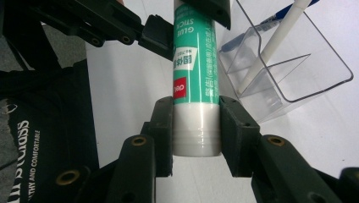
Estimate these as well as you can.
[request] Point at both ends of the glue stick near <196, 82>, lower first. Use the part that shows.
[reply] <198, 156> and <193, 2>
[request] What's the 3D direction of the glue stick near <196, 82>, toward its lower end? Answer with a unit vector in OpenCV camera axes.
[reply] [0.02, 0.99, -0.14]
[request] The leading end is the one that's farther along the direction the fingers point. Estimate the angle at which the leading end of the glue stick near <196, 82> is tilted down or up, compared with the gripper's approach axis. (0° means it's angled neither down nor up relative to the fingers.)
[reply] up by 64 degrees
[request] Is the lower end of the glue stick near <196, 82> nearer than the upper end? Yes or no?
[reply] yes
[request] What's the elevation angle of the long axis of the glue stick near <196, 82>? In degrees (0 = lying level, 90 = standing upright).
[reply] 13 degrees
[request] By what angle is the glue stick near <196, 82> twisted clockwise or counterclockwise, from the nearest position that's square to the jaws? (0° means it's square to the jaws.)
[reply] counterclockwise by 1 degree
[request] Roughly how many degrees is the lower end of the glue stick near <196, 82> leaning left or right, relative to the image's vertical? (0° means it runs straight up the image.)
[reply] right by 2 degrees
